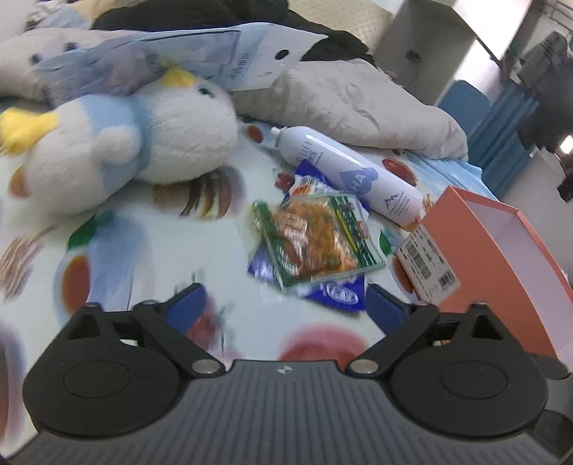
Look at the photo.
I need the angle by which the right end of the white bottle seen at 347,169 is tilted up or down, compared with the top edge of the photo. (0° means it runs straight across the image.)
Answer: Down by 30 degrees.
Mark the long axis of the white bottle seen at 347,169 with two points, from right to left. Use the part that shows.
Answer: 419,215 and 272,128
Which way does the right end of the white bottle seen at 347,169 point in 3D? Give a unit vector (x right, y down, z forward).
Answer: x=0.87, y=0.48, z=0.03
